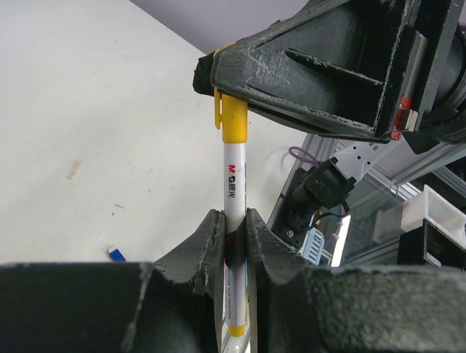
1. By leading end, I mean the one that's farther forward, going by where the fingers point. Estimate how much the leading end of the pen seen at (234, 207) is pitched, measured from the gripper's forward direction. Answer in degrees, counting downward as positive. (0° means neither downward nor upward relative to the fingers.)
-54
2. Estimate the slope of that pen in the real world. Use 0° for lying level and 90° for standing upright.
43 degrees.
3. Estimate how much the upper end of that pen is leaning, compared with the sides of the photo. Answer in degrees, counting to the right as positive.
0
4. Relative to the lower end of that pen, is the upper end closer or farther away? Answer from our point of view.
Closer.
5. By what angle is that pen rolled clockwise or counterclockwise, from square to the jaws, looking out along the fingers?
0 degrees.
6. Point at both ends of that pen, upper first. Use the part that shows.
(234, 88) and (235, 336)
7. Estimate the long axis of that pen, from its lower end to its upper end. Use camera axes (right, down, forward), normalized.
x=-0.01, y=-0.97, z=-0.24
